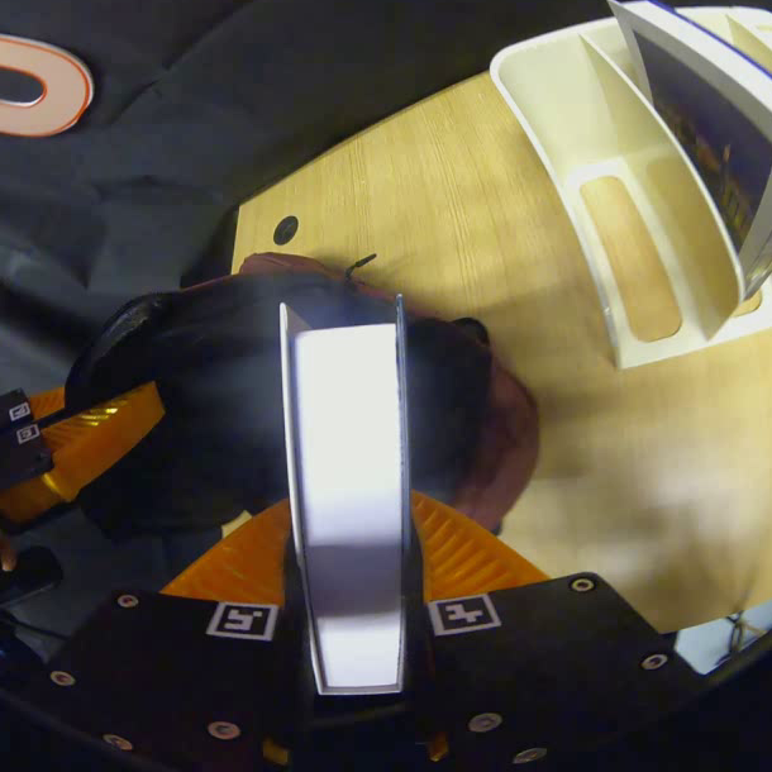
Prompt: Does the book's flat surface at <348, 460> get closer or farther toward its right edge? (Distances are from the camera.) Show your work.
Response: Normal (right, down, forward): [-0.09, 0.01, -1.00]
Result: closer

